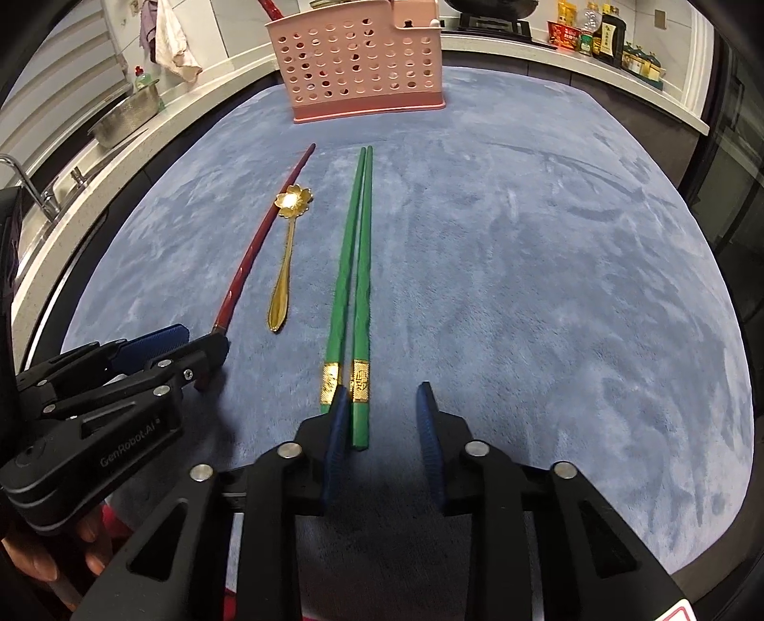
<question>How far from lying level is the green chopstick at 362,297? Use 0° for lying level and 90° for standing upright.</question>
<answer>1 degree</answer>
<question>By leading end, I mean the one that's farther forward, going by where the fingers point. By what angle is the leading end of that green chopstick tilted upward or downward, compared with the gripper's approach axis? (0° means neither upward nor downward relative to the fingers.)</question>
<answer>46 degrees up</answer>
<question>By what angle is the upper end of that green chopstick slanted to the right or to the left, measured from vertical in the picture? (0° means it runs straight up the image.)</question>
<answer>2 degrees right</answer>
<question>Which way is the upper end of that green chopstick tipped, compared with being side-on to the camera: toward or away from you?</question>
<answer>away</answer>
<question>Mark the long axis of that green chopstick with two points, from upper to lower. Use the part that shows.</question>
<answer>369,145 and 359,449</answer>
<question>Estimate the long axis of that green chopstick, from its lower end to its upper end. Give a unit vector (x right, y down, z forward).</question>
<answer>[-0.01, -0.85, 0.52]</answer>
